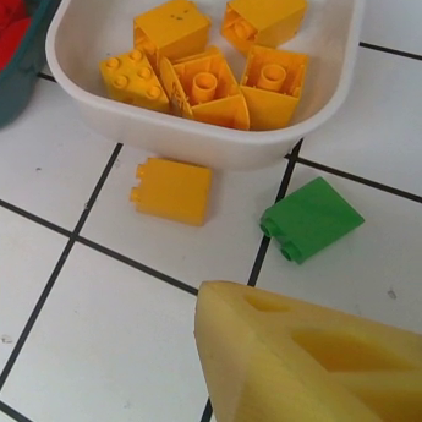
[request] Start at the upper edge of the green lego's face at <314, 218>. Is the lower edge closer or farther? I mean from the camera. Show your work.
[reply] Normal (right, down, forward): (0.12, -0.37, -0.92)
Result: Closer.
